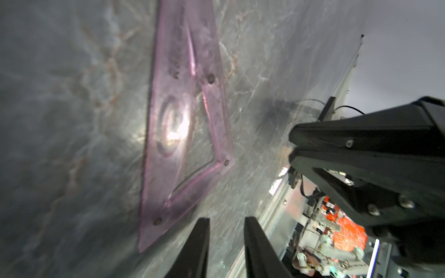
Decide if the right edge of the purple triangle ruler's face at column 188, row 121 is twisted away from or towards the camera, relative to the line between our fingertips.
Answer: away
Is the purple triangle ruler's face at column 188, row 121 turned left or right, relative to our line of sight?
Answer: right
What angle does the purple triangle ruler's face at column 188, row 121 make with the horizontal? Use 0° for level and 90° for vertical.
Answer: 0°
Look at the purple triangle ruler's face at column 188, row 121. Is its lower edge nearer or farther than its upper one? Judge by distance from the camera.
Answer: farther
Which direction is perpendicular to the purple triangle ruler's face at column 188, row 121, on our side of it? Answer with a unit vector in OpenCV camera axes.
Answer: [0.72, 0.34, -0.61]
